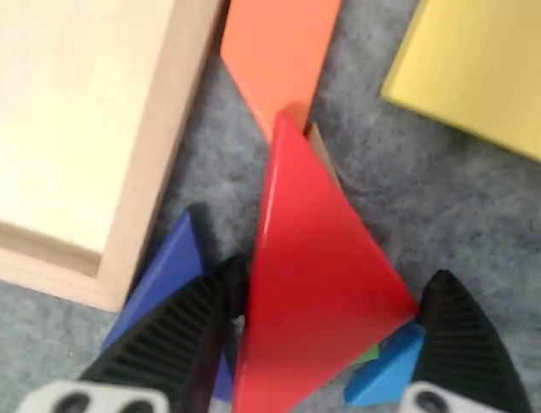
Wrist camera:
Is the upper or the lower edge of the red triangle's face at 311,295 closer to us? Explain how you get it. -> Normal (right, down, forward): [0.16, 0.31, -0.94]
Result: the upper edge
